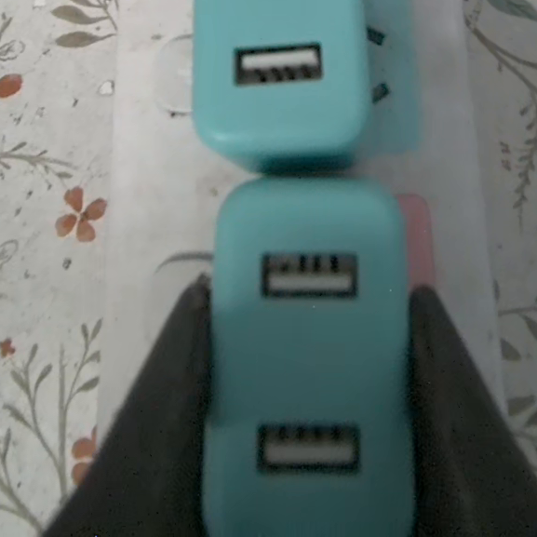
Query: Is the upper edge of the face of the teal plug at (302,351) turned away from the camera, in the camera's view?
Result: no
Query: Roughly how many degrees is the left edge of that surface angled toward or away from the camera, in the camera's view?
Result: 4 deg away
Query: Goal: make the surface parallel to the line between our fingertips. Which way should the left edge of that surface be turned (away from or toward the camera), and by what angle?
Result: turn it 3 deg toward the camera
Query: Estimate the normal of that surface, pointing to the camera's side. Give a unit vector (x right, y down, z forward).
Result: x=-0.11, y=0.11, z=-0.99
